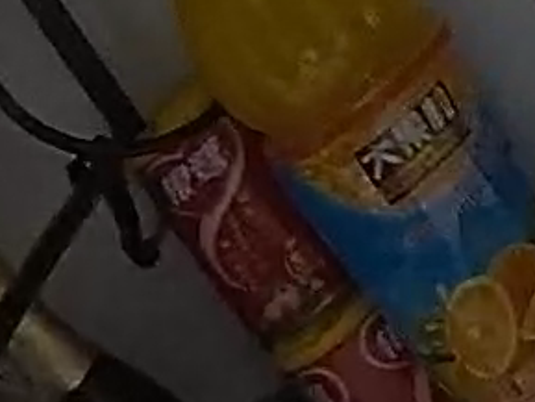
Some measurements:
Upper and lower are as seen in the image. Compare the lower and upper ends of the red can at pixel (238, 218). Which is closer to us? Upper.
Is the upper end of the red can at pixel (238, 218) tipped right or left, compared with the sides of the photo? Left.
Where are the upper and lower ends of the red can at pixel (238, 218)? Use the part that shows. (169, 99) and (312, 335)
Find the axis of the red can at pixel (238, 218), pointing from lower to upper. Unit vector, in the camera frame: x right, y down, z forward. x=-0.55, y=-0.80, z=-0.22
